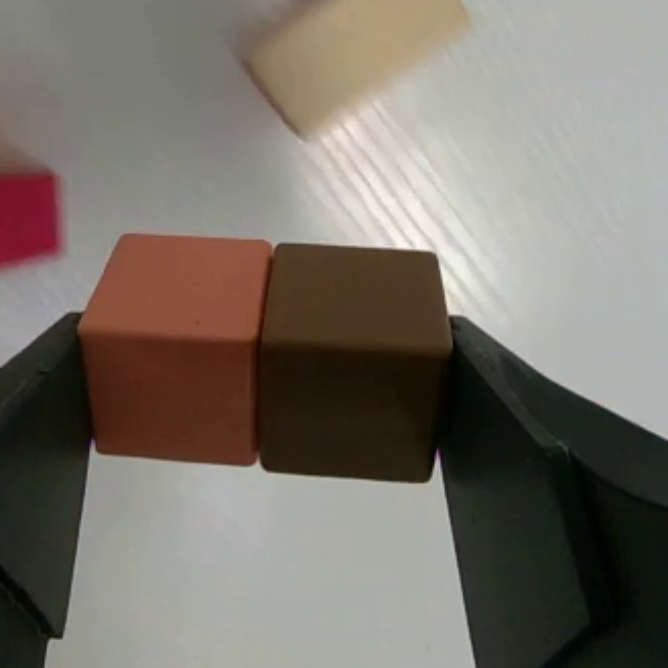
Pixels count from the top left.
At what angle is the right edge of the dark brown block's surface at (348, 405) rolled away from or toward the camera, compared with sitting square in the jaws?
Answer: 6° toward
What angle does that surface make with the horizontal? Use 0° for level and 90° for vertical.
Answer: 21°
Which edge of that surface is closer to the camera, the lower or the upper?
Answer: Upper
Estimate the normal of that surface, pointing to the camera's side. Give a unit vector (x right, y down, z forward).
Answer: [-0.05, 0.65, -0.76]
